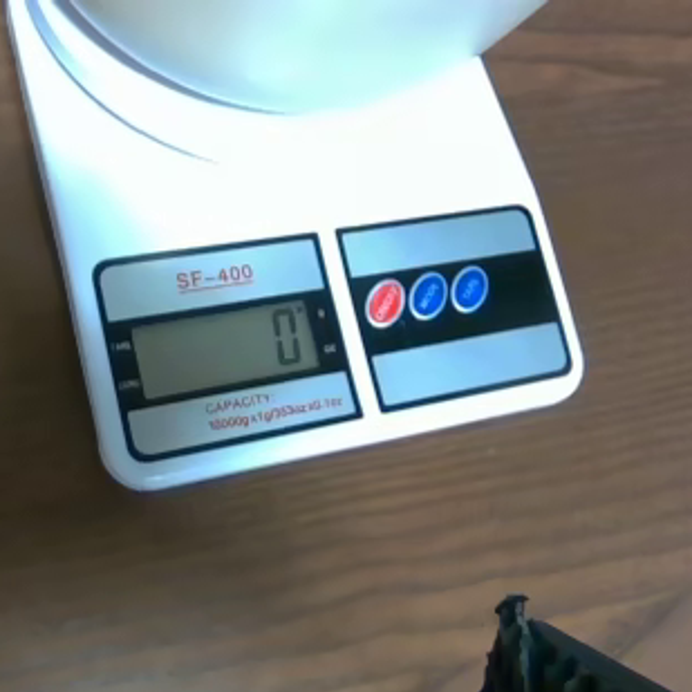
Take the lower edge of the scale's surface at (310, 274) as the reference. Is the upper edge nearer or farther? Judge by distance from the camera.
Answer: Farther.
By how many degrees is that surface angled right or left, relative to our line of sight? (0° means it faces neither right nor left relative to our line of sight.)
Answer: Right by 24°.
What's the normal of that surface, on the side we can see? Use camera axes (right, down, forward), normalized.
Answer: x=0.43, y=-0.26, z=-0.87
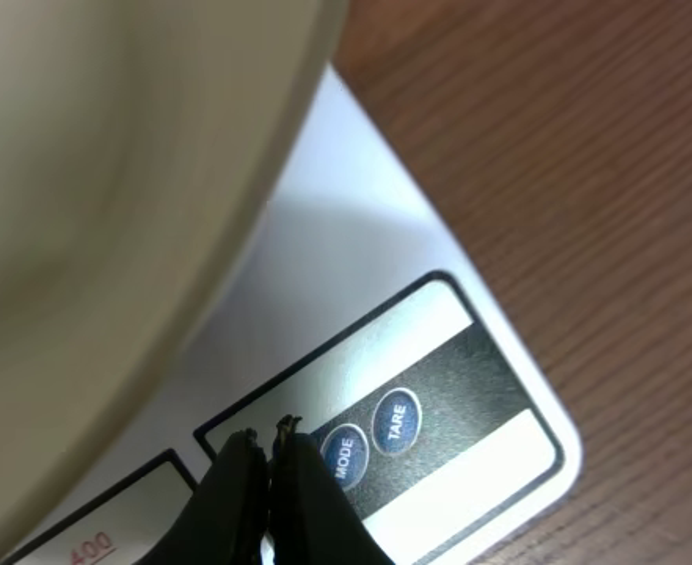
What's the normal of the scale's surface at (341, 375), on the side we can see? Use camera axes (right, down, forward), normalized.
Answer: x=0.18, y=0.00, z=-0.98
